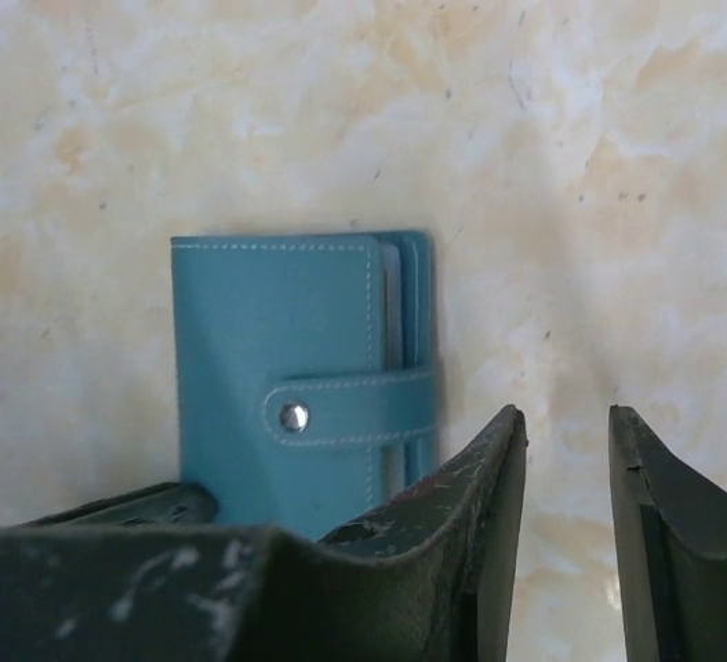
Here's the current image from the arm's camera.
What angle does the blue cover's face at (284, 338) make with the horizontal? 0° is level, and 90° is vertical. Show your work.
Normal (right, down, forward): (-0.48, 0.06, -0.87)
Up: (-0.45, 0.03, -0.89)
Result: 3 degrees
